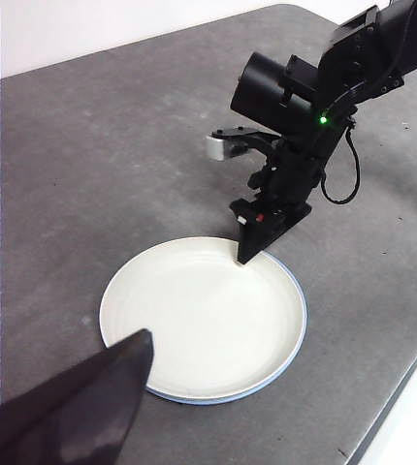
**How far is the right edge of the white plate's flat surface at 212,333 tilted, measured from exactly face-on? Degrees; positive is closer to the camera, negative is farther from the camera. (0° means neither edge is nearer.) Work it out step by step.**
Normal (right, down, forward): [-0.02, -0.69, -0.72]
Result: 2

